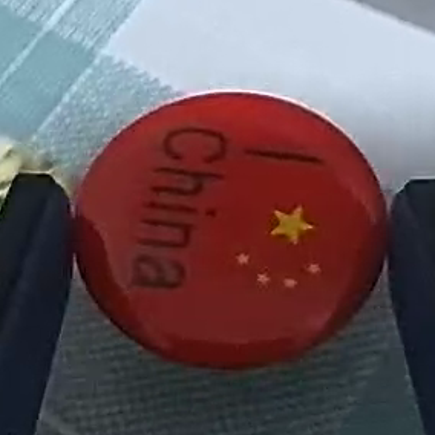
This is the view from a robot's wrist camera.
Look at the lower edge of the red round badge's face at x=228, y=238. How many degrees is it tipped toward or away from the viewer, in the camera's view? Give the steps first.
Normal (right, down, forward): x=-0.01, y=-0.43, z=-0.90
Result: 24° toward the viewer

